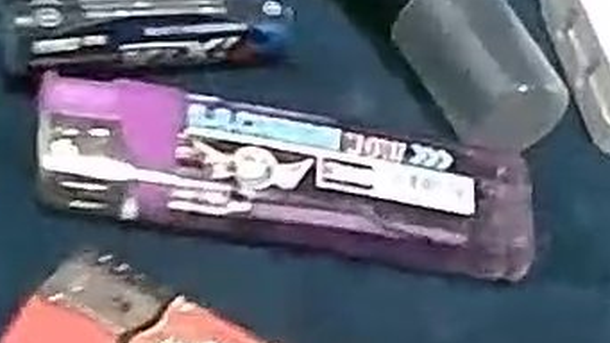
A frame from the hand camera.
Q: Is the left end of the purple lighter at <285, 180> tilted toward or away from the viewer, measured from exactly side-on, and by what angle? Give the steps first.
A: Ends: left <30, 131>; right <538, 240>
Axis, right to left (right, down, forward): x=-0.96, y=-0.20, z=-0.22
Result: 12° toward the viewer.
